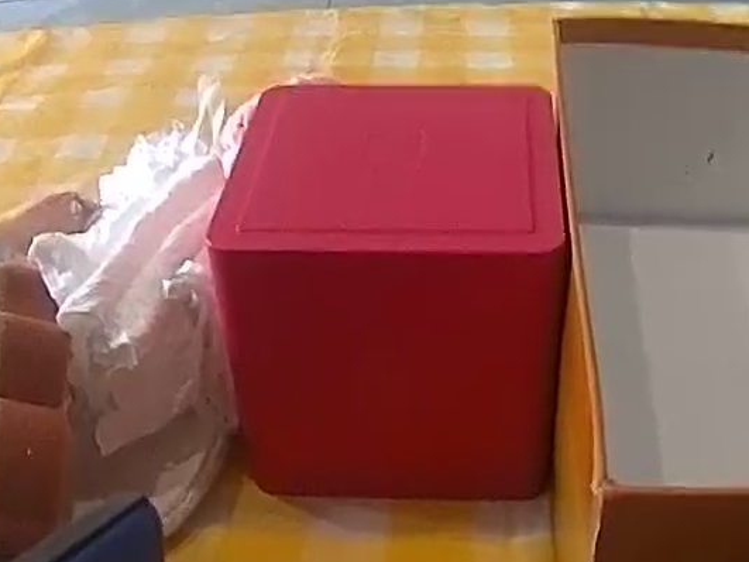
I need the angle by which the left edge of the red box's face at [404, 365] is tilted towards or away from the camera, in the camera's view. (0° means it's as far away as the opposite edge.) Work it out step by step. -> Normal (right, down, forward): [-0.09, 0.59, -0.81]
Result: away by 5°
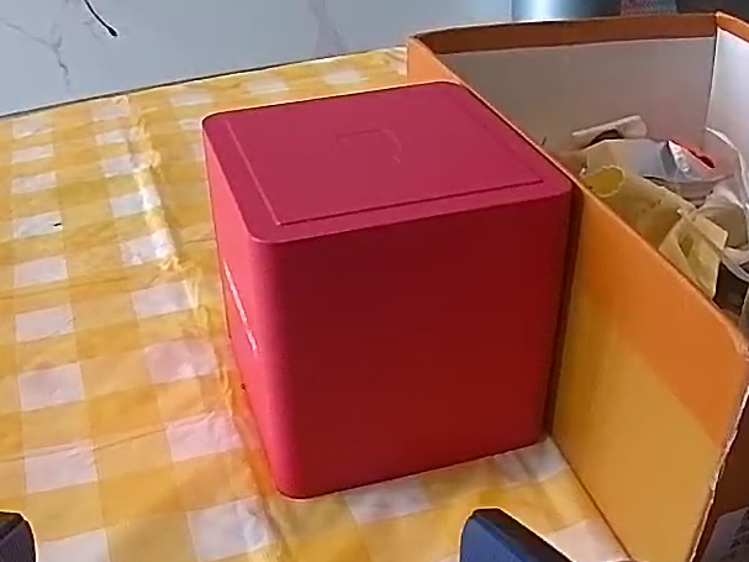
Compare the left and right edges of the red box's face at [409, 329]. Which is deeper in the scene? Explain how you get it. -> Normal (right, down, forward): [0.31, 0.50, -0.81]
Result: right
